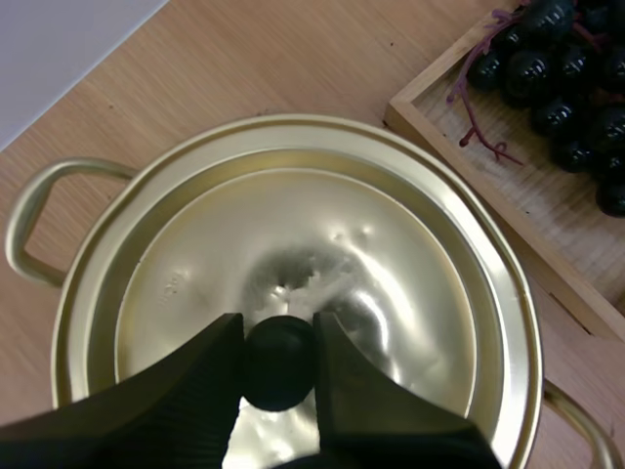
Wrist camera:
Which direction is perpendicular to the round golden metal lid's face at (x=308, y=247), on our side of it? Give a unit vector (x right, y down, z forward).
[-0.08, -0.03, -1.00]
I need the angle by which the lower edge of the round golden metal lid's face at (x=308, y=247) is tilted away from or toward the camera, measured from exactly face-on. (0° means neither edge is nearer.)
0°
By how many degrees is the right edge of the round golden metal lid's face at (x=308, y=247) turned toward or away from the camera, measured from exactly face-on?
toward the camera by 5°
